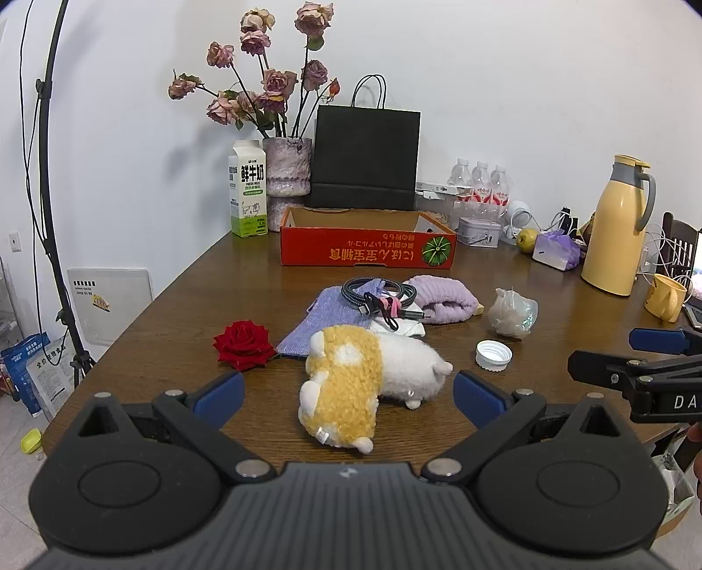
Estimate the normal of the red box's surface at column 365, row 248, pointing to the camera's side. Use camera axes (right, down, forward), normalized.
x=0.12, y=0.43, z=-0.90
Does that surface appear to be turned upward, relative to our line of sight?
No.
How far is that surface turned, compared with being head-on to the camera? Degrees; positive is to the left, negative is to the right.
-10
